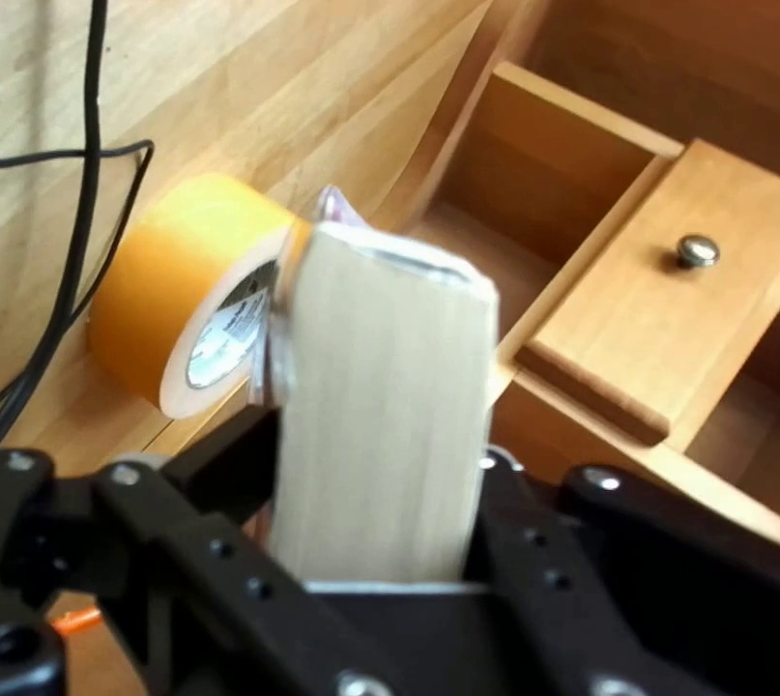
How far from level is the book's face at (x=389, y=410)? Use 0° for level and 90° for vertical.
75 deg.
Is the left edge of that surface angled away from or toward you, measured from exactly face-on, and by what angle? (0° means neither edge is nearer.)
Toward me by 10 deg.
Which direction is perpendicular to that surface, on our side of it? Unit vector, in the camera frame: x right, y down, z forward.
x=0.18, y=-0.04, z=-0.98
